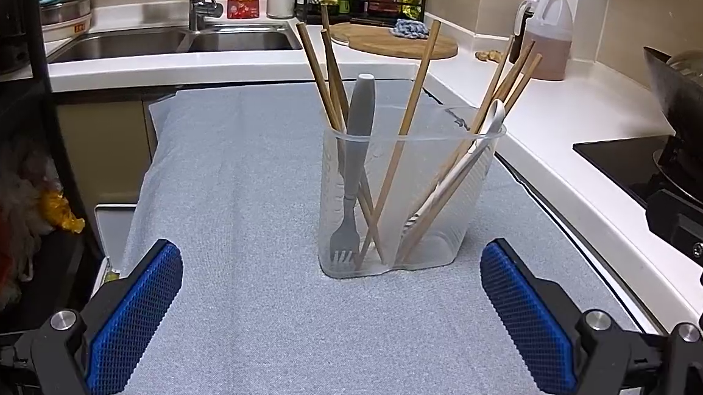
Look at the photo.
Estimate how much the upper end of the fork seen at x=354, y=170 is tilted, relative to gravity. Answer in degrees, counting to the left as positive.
0

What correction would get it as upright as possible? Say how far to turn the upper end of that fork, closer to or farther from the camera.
turn it farther from the camera by 3°

